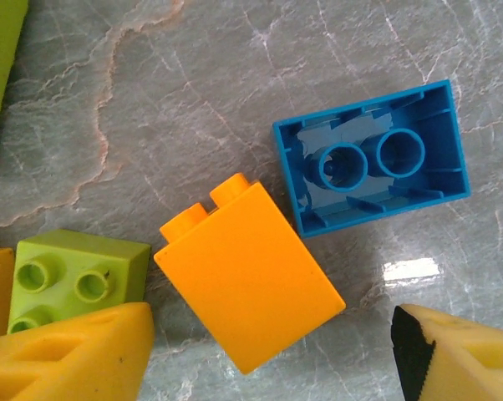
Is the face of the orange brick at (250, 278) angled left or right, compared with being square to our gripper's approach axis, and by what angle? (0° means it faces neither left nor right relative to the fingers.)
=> 2° right
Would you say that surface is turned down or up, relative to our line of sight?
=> Down
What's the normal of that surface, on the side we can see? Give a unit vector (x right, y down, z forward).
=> x=-0.02, y=0.09, z=-1.00
